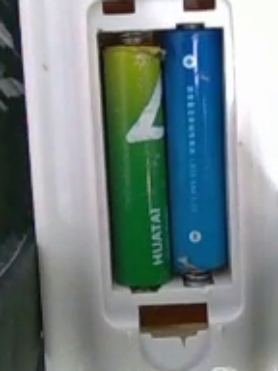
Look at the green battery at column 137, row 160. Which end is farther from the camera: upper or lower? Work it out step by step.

Ends: lower column 143, row 287; upper column 132, row 33
Axis, upper to lower (right, down, forward): (0.05, 0.98, 0.19)
Result: The lower end.

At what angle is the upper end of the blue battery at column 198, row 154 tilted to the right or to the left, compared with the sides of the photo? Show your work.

Ends: upper column 192, row 27; lower column 203, row 281
Result: To the left by 2°.

